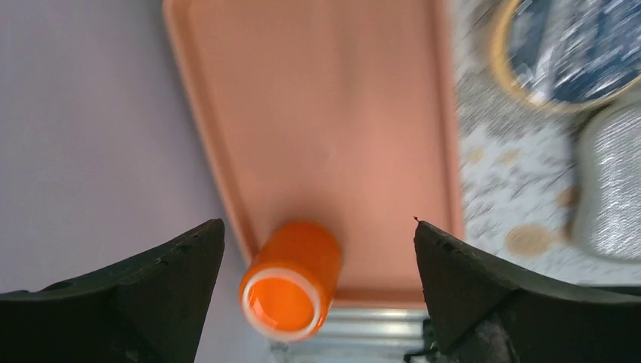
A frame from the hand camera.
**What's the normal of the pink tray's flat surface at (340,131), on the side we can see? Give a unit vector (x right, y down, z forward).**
(-0.22, 0.38, -0.90)

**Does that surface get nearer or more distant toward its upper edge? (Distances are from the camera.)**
Nearer.

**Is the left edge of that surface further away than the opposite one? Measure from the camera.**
Yes.

